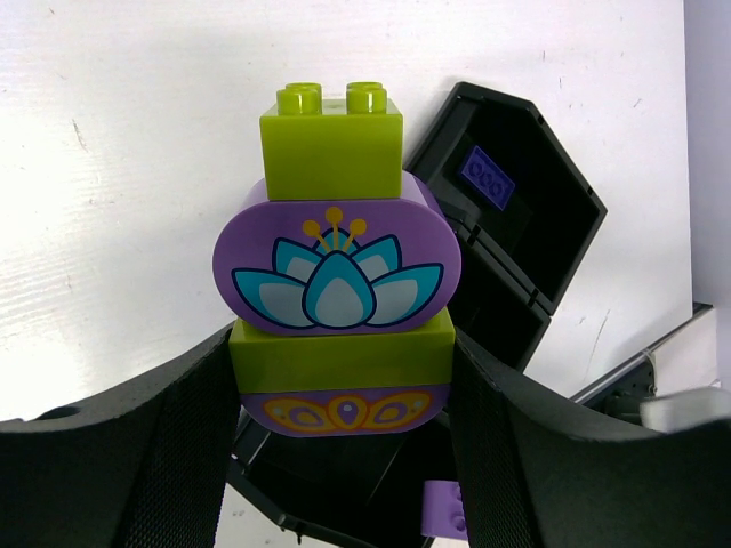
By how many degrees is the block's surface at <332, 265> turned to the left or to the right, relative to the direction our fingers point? right by 4°
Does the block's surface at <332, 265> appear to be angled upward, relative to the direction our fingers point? yep
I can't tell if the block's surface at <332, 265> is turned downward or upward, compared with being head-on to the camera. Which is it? down
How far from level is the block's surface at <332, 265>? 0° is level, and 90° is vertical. 33°
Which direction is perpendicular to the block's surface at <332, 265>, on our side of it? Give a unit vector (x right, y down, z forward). (0.05, 0.45, -0.89)
